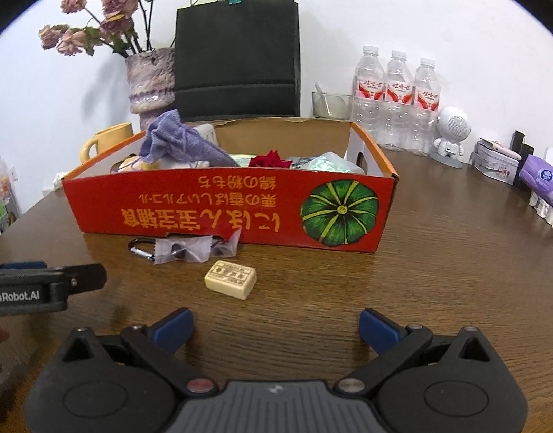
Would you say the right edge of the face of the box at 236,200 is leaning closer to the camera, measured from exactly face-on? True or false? True.
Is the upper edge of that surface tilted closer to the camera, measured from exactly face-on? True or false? True.
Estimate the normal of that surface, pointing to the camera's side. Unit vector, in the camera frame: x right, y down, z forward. [-0.12, 0.55, -0.83]
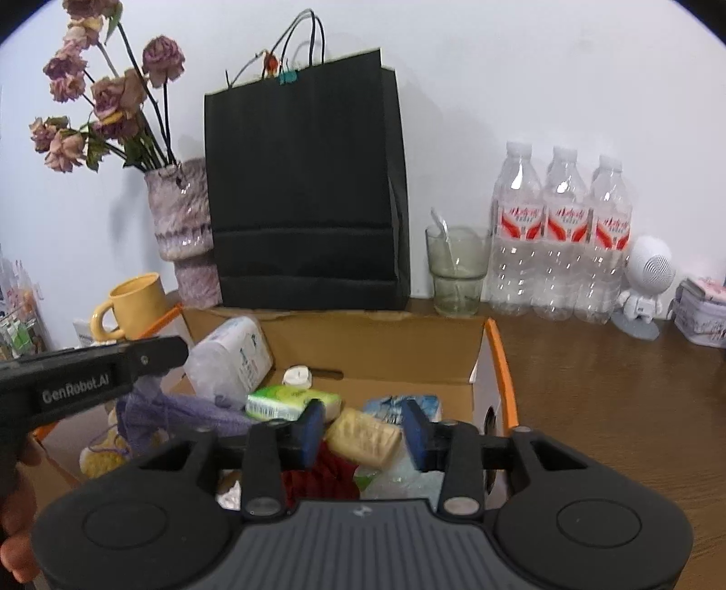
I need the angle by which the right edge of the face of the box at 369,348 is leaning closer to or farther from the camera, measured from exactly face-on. Closer by 14°.
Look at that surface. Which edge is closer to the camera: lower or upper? Upper.
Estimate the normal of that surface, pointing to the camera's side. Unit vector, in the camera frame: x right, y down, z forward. [-0.22, 0.40, -0.89]
